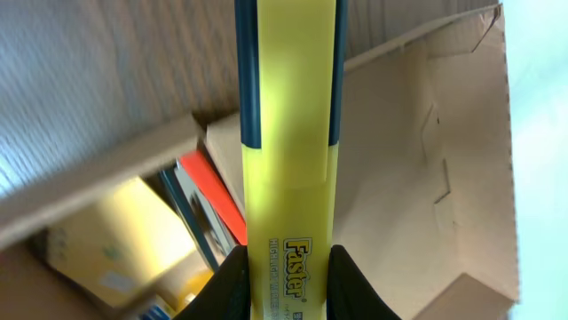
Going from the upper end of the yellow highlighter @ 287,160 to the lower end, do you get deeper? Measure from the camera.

Yep

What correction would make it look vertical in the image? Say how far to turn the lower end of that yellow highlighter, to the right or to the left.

Turn it right by 1 degree

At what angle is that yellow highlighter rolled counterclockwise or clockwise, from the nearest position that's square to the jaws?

0 degrees

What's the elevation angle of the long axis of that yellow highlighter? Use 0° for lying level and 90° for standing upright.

5 degrees

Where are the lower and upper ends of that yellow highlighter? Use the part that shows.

285,319 and 288,0

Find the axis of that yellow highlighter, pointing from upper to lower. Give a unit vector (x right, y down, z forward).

[-0.01, 0.93, 0.36]

